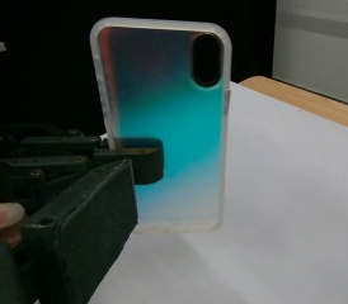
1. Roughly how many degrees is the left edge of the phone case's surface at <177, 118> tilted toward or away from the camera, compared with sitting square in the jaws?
Toward by 4 degrees
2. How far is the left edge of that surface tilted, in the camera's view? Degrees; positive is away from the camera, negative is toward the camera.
7
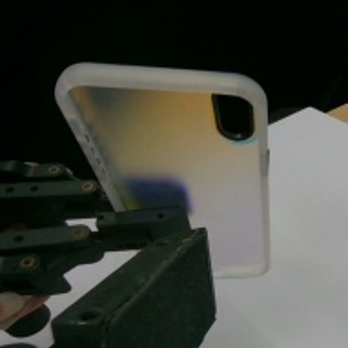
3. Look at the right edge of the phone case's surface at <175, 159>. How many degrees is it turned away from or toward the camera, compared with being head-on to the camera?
Toward by 9 degrees
